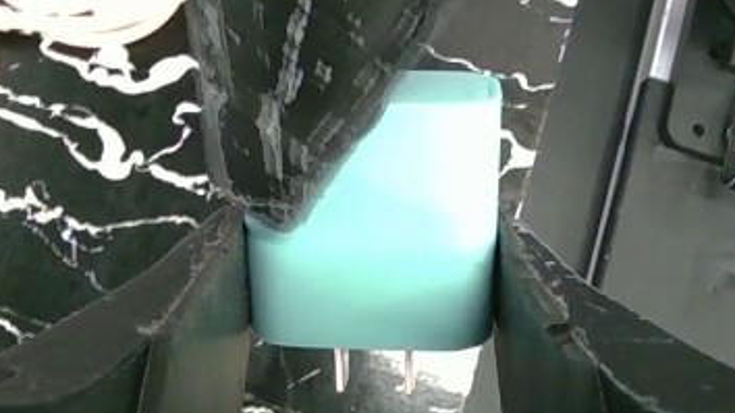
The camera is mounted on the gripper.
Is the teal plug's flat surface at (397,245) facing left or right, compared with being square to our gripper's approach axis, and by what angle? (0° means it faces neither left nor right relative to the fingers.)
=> 1° left
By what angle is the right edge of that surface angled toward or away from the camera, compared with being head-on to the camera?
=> 0°
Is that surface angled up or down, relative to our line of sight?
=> Down
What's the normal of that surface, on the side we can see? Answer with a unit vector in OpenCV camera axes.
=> x=-0.04, y=0.34, z=-0.94
